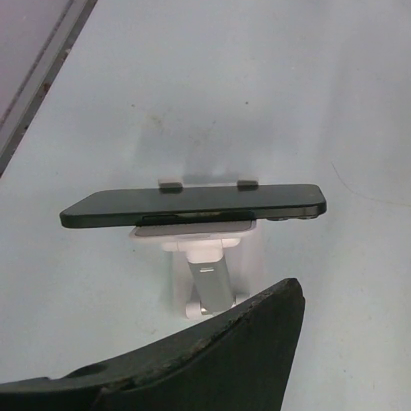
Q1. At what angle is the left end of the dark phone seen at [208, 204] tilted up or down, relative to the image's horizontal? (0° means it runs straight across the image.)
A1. 2 degrees down.

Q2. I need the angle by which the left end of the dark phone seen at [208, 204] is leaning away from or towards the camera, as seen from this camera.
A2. 8 degrees away from the camera.

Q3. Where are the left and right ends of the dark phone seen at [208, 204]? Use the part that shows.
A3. [59, 211] and [325, 200]

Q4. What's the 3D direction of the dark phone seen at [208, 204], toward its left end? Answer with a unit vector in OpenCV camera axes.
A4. [-0.99, 0.06, 0.14]

